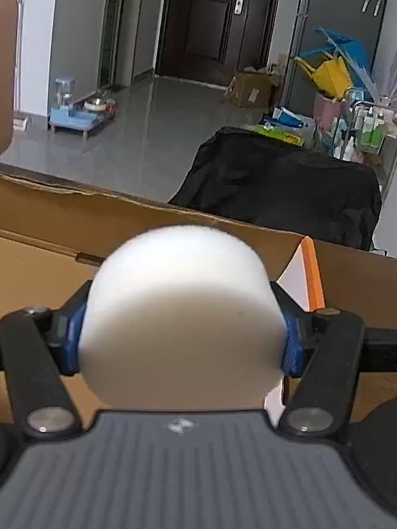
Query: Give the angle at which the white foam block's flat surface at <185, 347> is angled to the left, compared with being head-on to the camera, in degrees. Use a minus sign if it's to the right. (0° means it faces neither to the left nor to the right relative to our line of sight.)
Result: -6
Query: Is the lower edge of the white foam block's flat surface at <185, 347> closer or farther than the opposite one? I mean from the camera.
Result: Farther.
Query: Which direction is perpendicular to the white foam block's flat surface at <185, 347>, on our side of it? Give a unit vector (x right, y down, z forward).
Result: (0.11, 0.44, -0.89)
